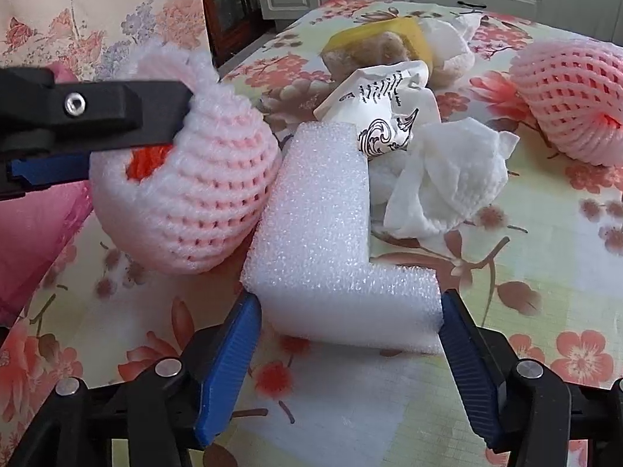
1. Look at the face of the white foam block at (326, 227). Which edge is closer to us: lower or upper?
Lower.
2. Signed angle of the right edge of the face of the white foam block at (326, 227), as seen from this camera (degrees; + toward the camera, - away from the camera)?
4
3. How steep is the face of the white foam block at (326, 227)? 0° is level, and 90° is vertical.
5 deg.
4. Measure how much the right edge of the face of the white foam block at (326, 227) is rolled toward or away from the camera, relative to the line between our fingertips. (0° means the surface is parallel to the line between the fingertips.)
1 deg toward.
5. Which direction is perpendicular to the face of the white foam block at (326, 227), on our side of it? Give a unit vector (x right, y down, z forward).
x=-0.09, y=-0.60, z=-0.79
